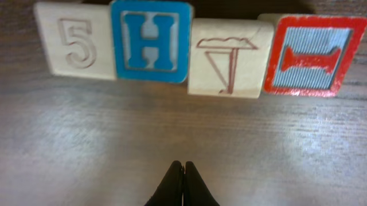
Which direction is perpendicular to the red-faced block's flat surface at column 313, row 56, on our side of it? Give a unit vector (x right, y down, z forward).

[-0.08, 0.45, -0.89]

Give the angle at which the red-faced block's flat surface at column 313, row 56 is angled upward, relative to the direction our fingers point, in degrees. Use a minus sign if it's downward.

-2

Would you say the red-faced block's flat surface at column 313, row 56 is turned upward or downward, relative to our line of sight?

down

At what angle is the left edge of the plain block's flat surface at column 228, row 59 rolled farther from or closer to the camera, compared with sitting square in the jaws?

farther by 5 degrees

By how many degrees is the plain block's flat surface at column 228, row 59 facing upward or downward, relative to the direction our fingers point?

down by 2 degrees

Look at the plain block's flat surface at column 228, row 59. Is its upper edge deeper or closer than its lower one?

closer

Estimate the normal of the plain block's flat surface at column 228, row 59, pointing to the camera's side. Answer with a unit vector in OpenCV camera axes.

[-0.09, 0.44, -0.89]

